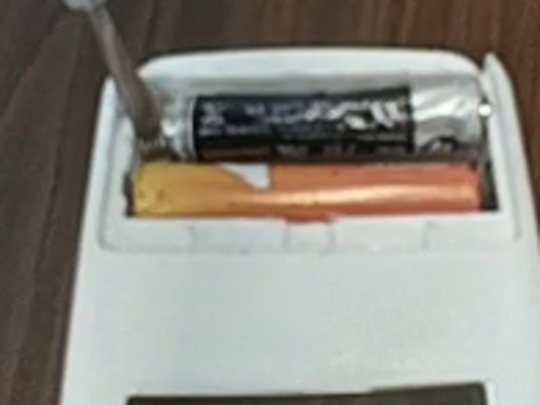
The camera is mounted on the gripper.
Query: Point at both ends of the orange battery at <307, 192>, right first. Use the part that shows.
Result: <480, 192> and <133, 187>
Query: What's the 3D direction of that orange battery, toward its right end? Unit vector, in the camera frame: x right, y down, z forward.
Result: [0.99, 0.02, -0.12]
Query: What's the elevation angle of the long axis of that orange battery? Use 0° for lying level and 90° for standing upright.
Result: 23 deg
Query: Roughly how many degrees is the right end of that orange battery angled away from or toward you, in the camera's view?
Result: 5 deg toward me
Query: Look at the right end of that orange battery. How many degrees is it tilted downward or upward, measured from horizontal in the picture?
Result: 1 deg downward
